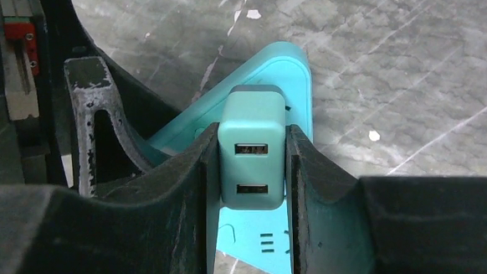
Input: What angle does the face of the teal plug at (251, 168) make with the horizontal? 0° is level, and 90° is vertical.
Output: 11 degrees
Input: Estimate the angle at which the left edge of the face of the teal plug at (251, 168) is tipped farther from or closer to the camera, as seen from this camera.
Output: farther by 3 degrees
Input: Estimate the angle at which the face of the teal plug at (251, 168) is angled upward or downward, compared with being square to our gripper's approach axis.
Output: up by 30 degrees
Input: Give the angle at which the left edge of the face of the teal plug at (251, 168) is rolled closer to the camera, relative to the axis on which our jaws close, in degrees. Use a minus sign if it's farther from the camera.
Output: 1
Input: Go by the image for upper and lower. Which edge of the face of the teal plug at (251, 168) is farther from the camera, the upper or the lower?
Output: lower
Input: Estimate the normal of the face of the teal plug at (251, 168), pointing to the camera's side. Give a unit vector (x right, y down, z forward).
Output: x=-0.06, y=0.47, z=-0.88
